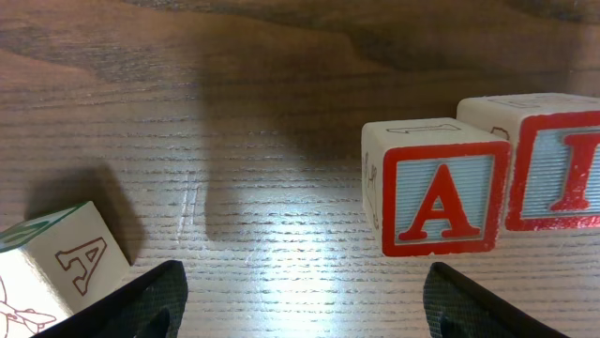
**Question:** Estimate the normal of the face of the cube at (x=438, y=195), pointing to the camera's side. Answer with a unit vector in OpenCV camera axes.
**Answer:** [-0.03, 0.31, -0.95]

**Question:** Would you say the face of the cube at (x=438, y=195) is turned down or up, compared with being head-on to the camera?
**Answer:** down

